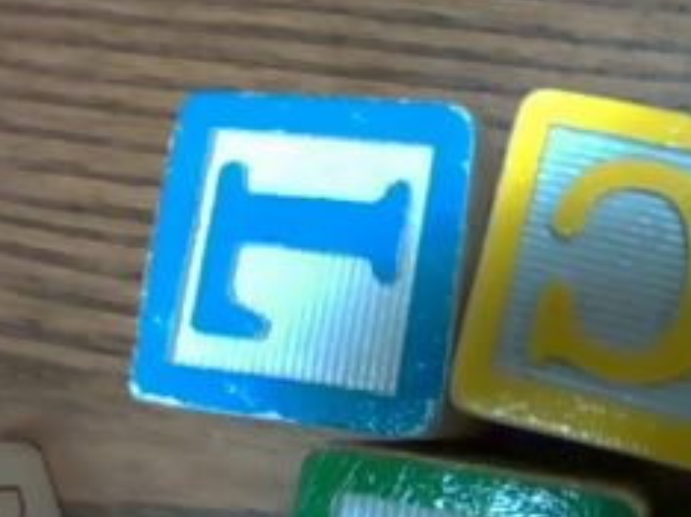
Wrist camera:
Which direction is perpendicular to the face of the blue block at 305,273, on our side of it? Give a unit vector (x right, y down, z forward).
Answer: (-0.32, -0.18, -0.93)
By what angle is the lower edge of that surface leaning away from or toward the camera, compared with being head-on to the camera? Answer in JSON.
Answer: {"direction": "toward", "degrees": 10}
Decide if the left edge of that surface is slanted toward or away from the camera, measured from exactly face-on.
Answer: Away
